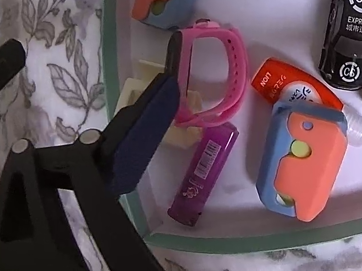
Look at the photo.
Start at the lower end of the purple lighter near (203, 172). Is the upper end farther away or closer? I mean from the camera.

closer

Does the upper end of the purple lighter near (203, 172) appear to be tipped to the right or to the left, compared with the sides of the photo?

right

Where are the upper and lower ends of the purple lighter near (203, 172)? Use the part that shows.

(226, 121) and (180, 223)

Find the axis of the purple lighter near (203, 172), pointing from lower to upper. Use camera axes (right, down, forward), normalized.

x=0.39, y=-0.86, z=-0.32

